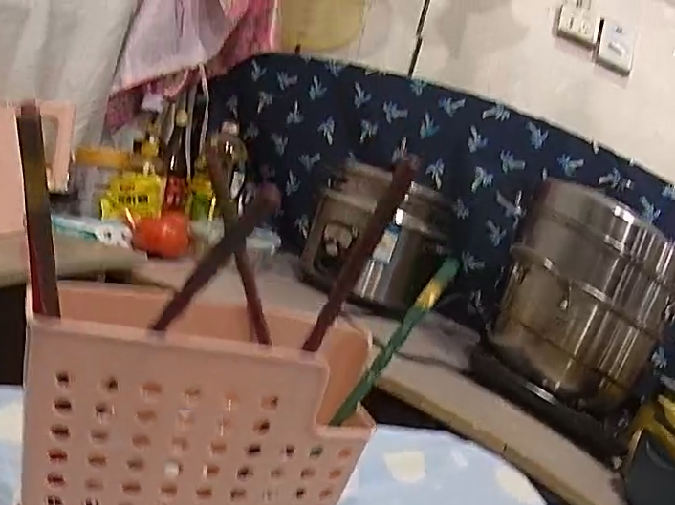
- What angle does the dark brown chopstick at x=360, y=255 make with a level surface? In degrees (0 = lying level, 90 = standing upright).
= 80 degrees
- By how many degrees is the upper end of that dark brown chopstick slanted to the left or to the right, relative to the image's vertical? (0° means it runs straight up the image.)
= 29 degrees right
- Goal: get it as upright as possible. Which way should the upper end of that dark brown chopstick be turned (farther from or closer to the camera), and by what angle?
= turn it 2 degrees farther from the camera
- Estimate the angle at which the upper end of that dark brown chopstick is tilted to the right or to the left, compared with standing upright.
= 10 degrees right
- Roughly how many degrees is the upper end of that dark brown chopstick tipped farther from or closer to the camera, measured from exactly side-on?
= 9 degrees closer
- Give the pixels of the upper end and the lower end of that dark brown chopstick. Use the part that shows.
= x=412, y=159 and x=307, y=352
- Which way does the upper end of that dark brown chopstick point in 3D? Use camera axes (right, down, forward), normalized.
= [0.46, -0.87, -0.17]
